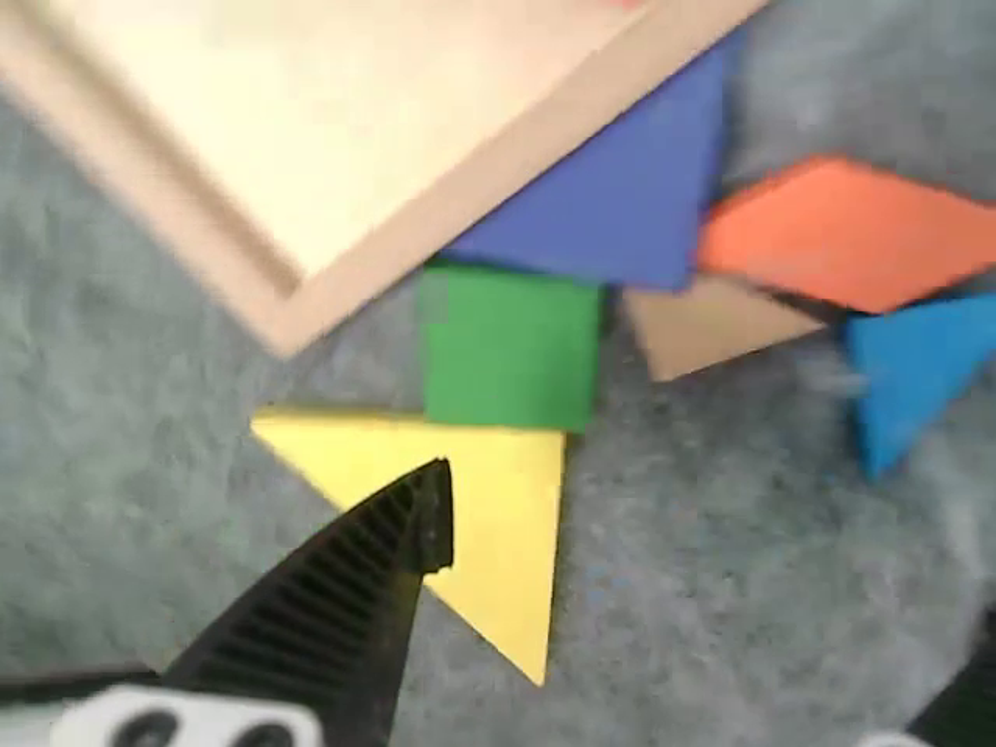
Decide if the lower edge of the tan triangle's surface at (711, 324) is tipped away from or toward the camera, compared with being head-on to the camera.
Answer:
away from the camera
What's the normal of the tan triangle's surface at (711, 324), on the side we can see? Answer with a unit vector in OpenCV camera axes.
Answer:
(-0.01, 0.39, -0.92)
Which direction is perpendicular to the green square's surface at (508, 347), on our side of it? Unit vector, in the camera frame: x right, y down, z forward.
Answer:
(0.02, 0.39, -0.92)
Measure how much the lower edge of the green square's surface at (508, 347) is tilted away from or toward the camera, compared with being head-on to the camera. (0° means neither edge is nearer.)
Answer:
away from the camera by 21 degrees
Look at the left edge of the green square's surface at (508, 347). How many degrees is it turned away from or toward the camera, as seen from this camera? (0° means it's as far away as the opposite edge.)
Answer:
toward the camera by 2 degrees
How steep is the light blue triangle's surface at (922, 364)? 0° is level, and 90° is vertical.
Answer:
5 degrees
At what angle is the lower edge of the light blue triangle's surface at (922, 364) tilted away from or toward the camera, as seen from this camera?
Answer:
away from the camera by 31 degrees
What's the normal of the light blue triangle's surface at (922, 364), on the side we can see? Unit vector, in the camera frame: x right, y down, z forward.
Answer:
(-0.02, 0.48, -0.88)
